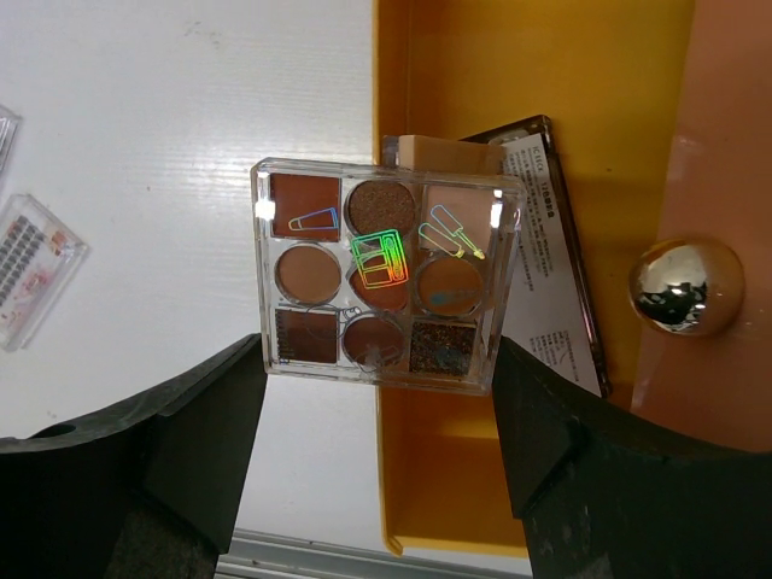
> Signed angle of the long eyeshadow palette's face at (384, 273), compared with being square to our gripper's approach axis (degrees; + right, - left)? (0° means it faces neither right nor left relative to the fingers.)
-5
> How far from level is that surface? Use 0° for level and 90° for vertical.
5 deg
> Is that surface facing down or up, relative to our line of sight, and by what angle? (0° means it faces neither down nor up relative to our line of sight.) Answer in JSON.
{"direction": "down", "degrees": 15}
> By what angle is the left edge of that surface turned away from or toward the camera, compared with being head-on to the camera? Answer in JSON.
{"direction": "away", "degrees": 6}
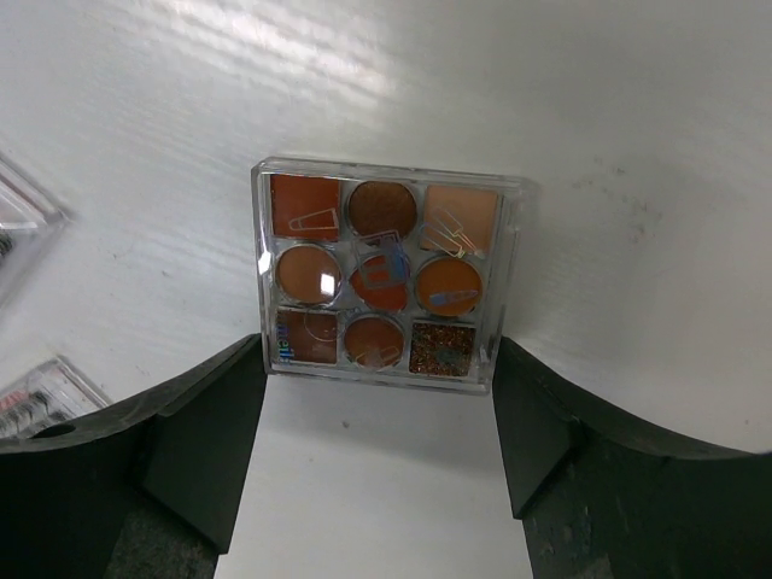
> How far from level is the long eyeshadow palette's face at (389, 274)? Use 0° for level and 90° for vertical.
3 deg
